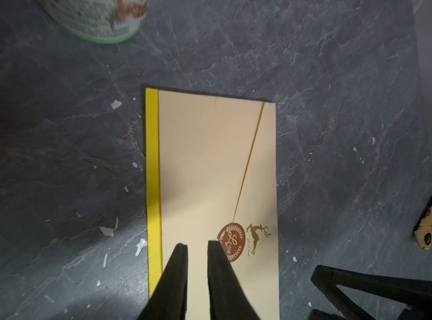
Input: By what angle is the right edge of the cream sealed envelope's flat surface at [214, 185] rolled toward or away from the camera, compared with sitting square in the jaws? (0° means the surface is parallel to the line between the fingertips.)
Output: Away by 23 deg.
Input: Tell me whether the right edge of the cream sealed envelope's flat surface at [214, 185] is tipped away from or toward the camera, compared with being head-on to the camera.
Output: Away.
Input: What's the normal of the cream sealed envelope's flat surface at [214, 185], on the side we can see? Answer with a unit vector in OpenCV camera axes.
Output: (0.48, 0.04, -0.88)
